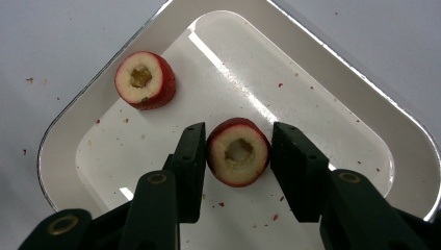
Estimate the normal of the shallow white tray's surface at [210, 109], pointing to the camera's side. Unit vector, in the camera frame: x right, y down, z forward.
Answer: (-0.18, -0.11, -0.98)
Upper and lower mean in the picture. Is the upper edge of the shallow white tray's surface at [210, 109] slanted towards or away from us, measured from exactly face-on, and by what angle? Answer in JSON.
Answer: {"direction": "away", "degrees": 10}
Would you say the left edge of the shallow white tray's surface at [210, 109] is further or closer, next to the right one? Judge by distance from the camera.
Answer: further
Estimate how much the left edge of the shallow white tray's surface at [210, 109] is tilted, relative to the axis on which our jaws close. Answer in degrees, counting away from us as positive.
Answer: 11
